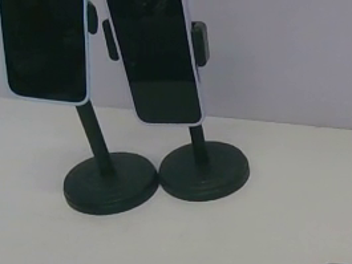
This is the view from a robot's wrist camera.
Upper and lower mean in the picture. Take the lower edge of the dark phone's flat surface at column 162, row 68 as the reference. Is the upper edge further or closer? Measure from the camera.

Closer.

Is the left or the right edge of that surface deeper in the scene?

Left.

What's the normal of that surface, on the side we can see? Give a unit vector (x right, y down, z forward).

x=-0.25, y=0.47, z=-0.84

